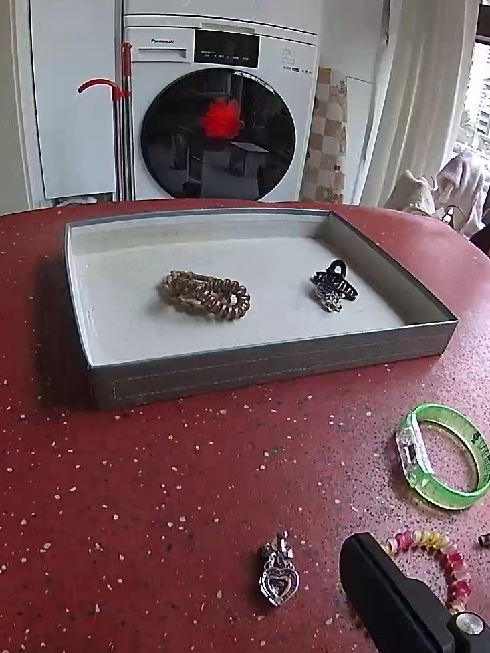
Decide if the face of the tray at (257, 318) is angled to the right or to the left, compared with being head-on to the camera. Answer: Right
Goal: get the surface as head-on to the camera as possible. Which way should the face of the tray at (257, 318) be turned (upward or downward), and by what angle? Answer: Turn it down by 55°
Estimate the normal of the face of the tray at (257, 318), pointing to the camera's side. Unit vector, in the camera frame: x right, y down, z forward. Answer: [0.13, -0.79, -0.59]
